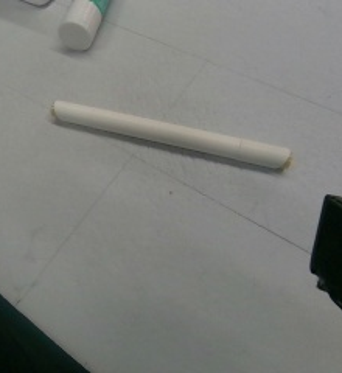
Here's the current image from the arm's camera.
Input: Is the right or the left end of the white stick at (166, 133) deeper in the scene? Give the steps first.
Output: Ends: right (289, 160); left (52, 108)
Axis, left to right (right, down, forward): x=0.97, y=0.25, z=-0.08
Result: the left end
